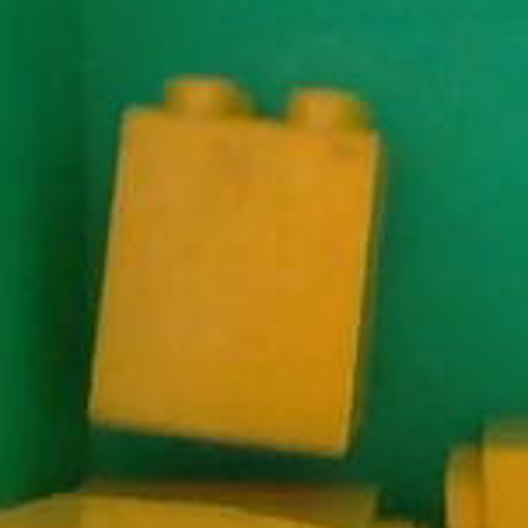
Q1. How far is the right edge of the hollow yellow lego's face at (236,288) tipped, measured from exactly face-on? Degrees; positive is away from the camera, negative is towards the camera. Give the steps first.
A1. Normal (right, down, forward): [-0.09, 0.01, -1.00]
Result: -6

